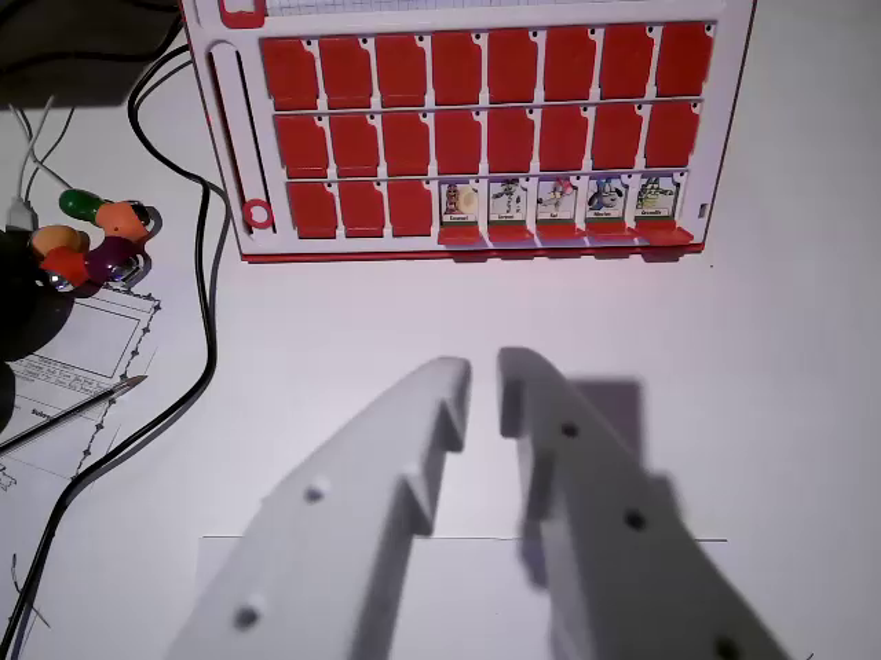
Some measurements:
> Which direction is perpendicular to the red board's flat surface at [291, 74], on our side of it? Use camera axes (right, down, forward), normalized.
(-0.03, 0.49, -0.87)
